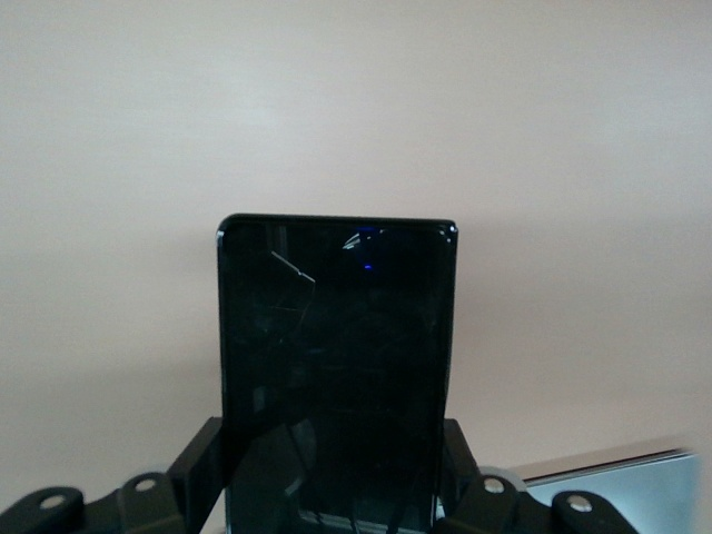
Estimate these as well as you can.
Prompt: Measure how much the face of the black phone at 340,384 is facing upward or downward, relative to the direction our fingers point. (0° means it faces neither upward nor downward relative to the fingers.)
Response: Downward by 3 degrees.

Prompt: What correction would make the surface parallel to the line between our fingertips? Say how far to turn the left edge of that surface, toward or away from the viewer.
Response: Turn it toward the viewer by 6 degrees.

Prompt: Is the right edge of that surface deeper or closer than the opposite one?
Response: Closer.

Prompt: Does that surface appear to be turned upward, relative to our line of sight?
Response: No.

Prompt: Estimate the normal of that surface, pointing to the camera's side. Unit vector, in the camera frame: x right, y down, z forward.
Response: x=-0.10, y=0.13, z=-0.99

